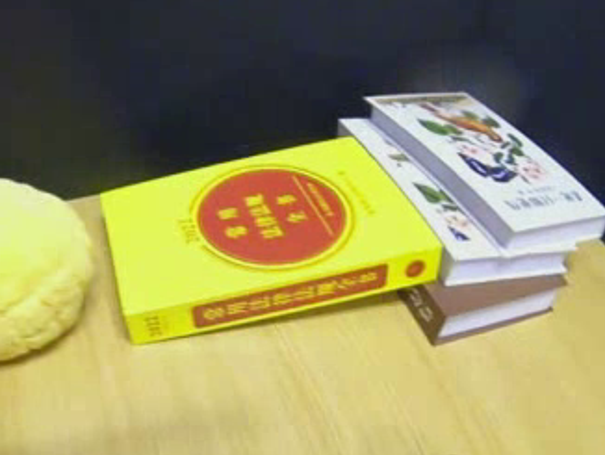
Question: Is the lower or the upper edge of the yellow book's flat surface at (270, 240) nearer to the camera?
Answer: lower

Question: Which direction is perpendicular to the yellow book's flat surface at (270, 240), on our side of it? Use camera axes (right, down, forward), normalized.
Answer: x=0.00, y=-0.75, z=-0.66

